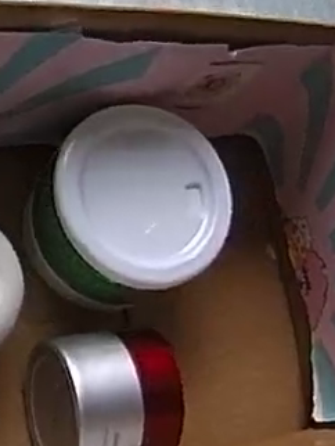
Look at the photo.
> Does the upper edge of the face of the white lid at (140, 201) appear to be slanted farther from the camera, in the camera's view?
yes
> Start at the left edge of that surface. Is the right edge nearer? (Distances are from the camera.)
no
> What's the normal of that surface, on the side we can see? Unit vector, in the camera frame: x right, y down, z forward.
x=0.41, y=-0.28, z=-0.87
